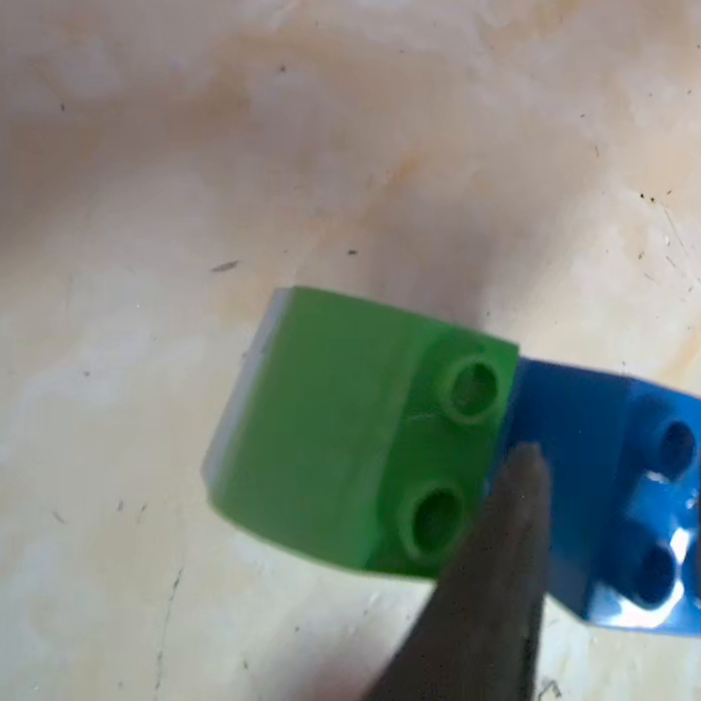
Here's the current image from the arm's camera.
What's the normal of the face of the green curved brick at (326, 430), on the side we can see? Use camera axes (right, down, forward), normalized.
[-0.64, -0.22, -0.74]
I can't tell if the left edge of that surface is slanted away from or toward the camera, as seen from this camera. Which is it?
away from the camera
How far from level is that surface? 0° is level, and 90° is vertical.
55°
